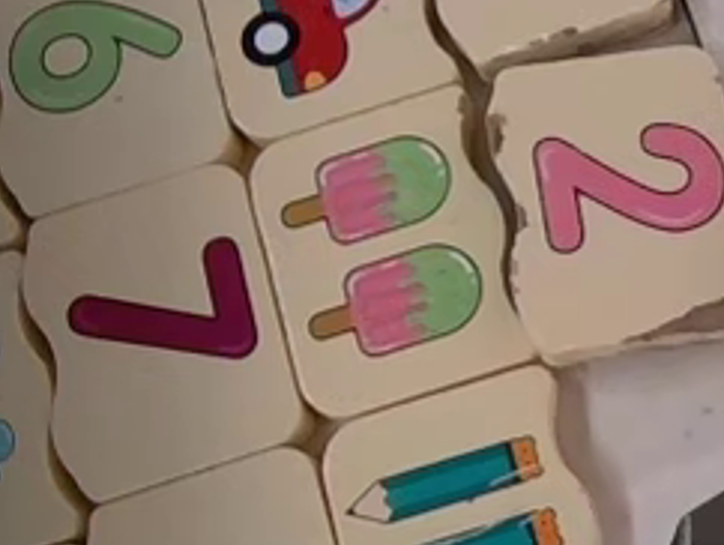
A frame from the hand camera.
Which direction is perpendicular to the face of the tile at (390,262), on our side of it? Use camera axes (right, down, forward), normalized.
(-0.28, -0.34, -0.90)
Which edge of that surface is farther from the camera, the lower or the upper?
upper
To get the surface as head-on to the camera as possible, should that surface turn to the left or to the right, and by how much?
turn it right by 16 degrees
